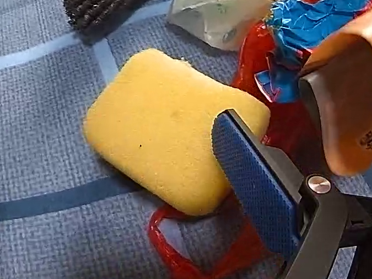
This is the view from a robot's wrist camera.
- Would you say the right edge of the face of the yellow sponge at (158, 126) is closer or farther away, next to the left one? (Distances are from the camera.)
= Closer
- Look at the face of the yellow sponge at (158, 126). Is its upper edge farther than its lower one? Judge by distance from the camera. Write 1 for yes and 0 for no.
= 1
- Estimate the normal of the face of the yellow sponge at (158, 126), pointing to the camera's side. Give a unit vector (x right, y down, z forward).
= (-0.18, -0.20, -0.96)
